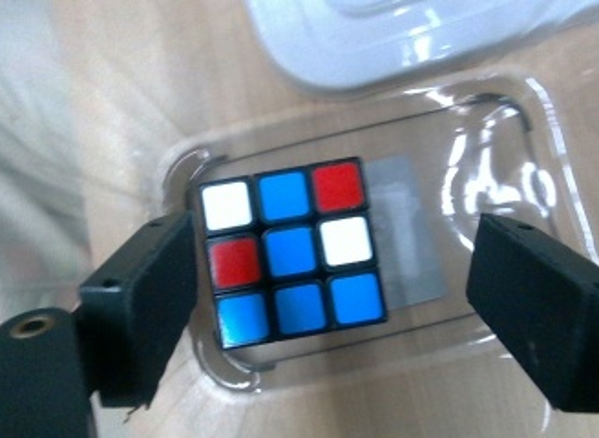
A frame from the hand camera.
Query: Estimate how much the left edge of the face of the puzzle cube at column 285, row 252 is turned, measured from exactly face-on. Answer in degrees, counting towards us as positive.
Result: -4
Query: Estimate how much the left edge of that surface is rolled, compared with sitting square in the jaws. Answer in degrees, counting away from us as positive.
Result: 3
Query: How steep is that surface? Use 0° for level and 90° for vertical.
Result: 2°.
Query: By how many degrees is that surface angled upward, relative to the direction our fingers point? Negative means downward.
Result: 24
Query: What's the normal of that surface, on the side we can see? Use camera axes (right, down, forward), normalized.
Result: [-0.03, -0.10, -0.99]
